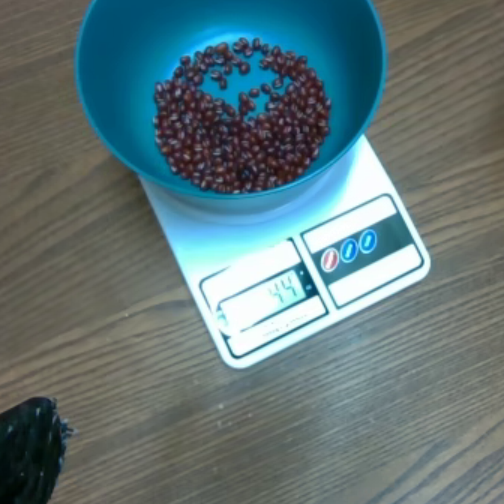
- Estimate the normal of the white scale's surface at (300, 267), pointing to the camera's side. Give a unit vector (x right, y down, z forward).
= [-0.01, -0.15, -0.99]
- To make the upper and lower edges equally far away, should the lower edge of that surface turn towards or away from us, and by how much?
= turn it 7 degrees away from us
